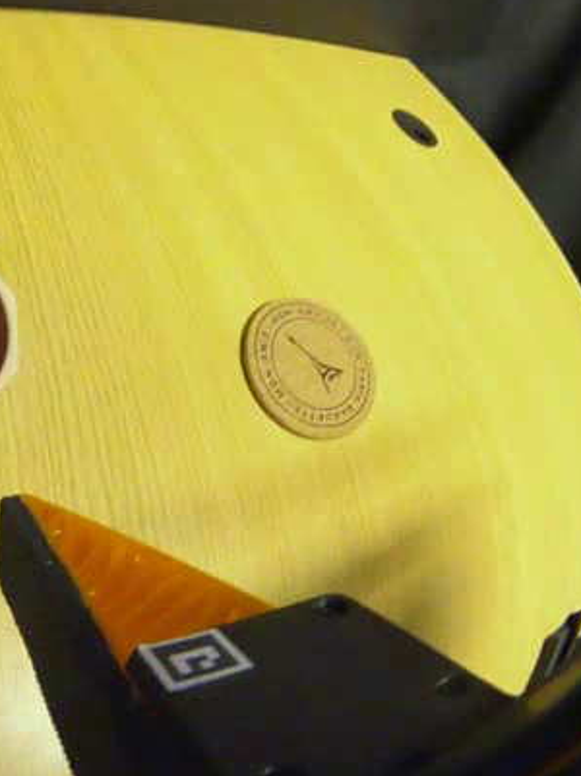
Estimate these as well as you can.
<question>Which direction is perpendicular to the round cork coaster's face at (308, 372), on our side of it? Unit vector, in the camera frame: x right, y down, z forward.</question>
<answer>x=0.58, y=-0.37, z=-0.73</answer>
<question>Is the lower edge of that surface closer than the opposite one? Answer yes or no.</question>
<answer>Yes</answer>
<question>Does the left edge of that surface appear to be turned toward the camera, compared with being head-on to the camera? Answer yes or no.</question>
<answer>Yes</answer>
